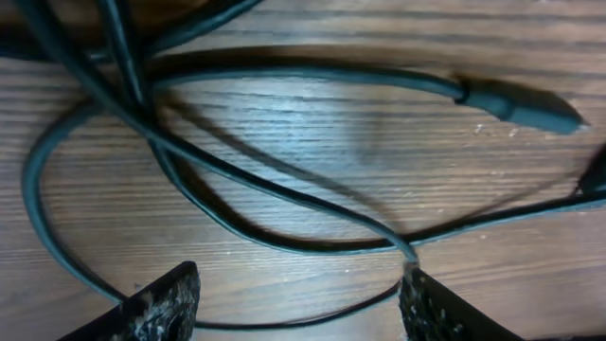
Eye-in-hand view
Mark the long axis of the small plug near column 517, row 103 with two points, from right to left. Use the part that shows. column 588, row 125 and column 458, row 85
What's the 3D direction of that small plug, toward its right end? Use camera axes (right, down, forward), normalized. (0.96, 0.24, 0.12)
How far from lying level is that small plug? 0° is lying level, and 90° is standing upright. 10 deg
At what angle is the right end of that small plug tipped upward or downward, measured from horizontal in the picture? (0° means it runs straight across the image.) down by 17 deg
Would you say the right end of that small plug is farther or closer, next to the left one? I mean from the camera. farther
